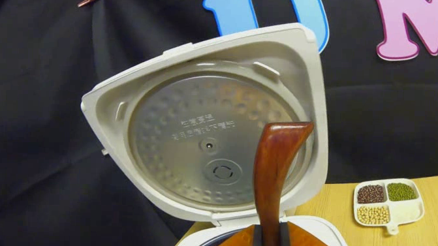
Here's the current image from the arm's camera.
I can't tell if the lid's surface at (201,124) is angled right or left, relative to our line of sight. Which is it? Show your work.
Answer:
Normal (right, down, forward): (-0.11, 0.46, -0.88)
Result: left
